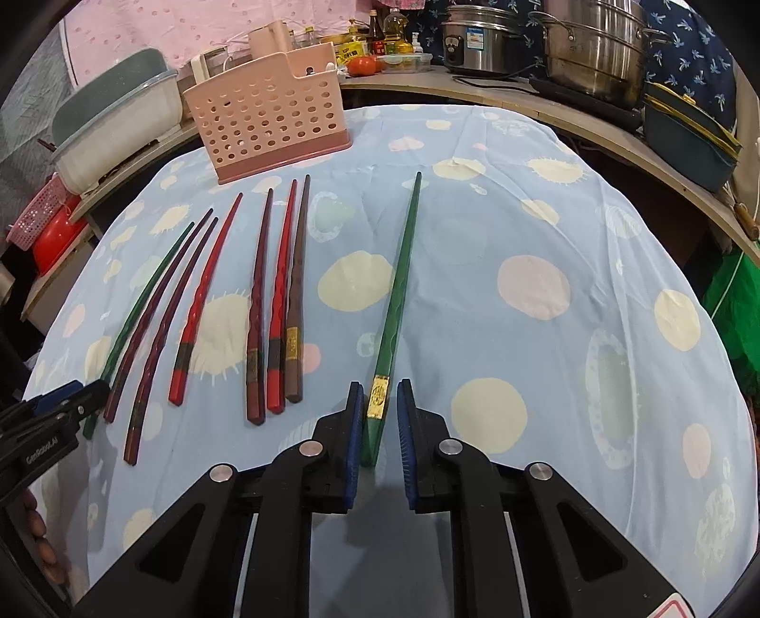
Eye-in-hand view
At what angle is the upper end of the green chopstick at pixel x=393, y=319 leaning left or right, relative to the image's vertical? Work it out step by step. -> Ends: upper x=419, y=171; lower x=365, y=467
Result: right by 10 degrees
